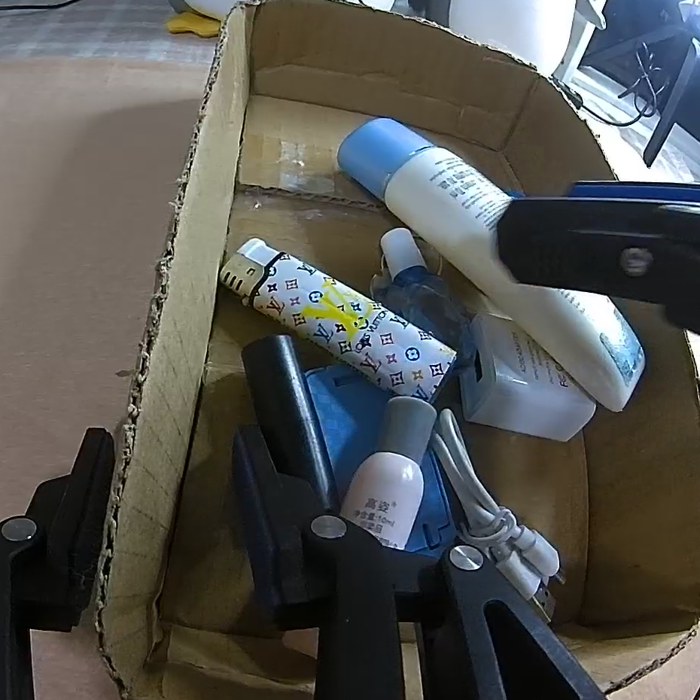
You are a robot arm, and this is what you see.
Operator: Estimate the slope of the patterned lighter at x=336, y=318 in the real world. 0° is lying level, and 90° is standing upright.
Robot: 12°
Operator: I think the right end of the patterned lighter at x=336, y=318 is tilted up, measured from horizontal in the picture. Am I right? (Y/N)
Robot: N
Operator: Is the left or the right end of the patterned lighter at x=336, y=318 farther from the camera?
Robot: the left end
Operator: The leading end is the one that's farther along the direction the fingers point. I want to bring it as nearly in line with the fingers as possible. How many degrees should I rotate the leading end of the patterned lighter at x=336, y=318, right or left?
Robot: turn it right by 47°
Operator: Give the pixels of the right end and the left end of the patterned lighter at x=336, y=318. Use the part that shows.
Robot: x=442, y=383 and x=227, y=257
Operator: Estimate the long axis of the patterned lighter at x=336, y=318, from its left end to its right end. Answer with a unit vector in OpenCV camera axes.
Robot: (0.84, 0.50, -0.20)
